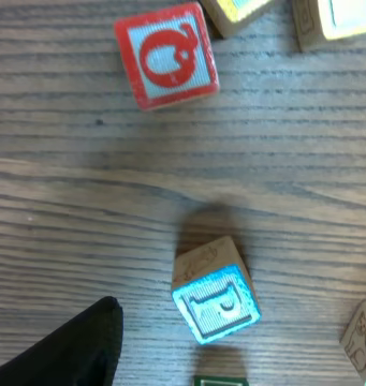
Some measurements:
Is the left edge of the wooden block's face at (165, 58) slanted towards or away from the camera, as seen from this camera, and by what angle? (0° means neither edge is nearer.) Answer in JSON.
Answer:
{"direction": "away", "degrees": 5}
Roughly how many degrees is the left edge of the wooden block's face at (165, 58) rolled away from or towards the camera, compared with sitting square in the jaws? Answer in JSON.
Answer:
{"direction": "towards", "degrees": 7}
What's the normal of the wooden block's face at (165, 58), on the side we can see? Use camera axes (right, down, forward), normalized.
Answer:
(-0.05, 0.24, -0.97)
